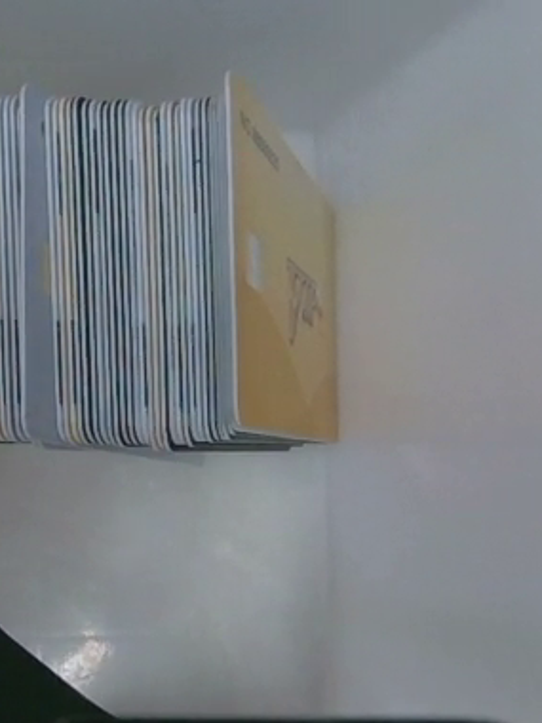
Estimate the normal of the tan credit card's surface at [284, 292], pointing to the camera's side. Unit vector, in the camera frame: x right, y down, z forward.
[0.96, -0.07, -0.26]
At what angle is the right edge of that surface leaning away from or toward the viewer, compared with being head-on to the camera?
Away by 76°.
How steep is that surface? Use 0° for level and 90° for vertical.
50°.
